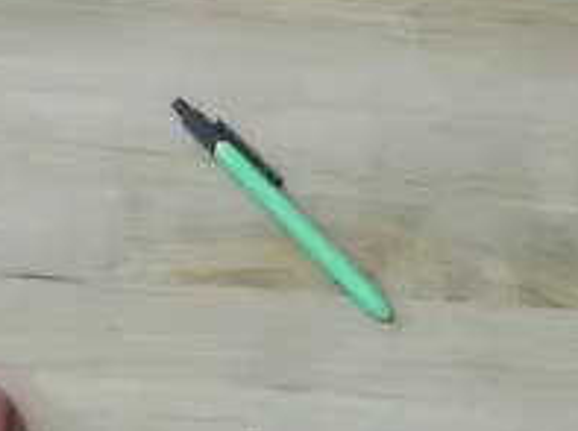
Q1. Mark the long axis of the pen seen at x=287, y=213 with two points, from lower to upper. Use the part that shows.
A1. x=388, y=321 and x=178, y=97

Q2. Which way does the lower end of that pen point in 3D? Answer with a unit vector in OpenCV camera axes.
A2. x=0.60, y=0.65, z=-0.46

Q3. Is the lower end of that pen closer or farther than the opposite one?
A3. closer

